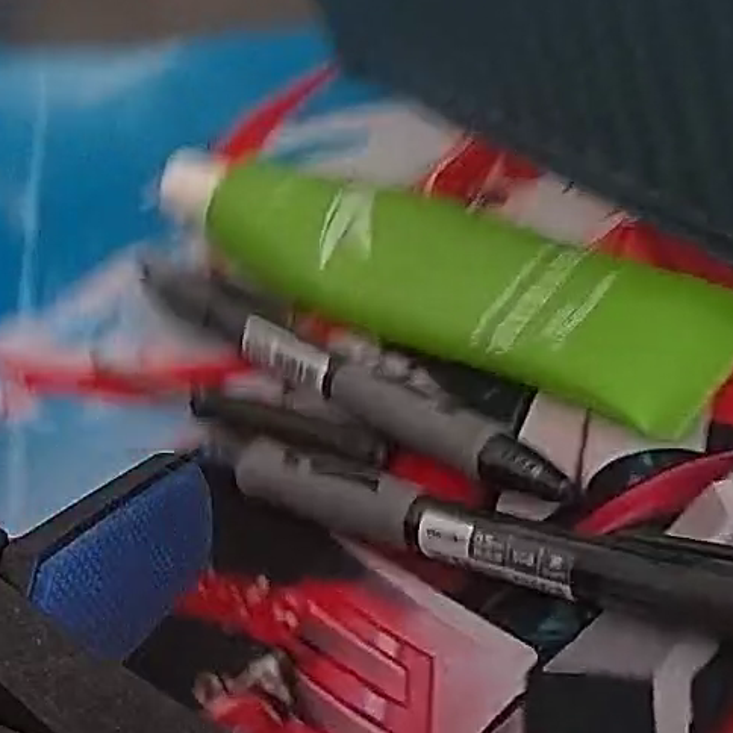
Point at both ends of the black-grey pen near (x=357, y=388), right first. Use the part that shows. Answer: (x=578, y=501) and (x=141, y=267)
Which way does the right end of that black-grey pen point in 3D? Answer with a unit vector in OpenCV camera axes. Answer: [0.61, 0.30, -0.74]
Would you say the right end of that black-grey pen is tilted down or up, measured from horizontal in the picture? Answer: down
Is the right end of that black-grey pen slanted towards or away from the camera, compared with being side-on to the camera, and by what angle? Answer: towards by 50 degrees
